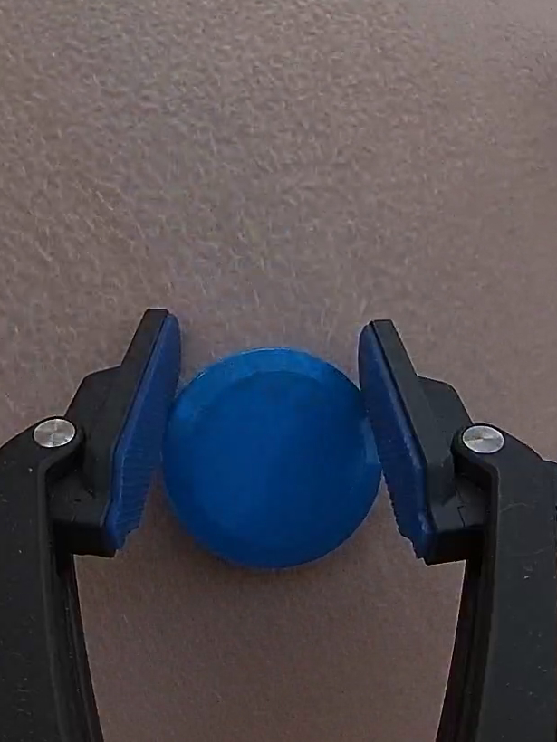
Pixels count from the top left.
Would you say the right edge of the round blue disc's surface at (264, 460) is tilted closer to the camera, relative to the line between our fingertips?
No.
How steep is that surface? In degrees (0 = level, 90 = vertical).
8 degrees.
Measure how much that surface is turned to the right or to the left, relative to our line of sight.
Right by 9 degrees.
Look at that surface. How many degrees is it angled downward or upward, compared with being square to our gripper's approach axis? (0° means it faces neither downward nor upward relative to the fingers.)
Up by 35 degrees.
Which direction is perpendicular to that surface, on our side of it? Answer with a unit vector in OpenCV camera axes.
[0.17, -0.01, -0.98]
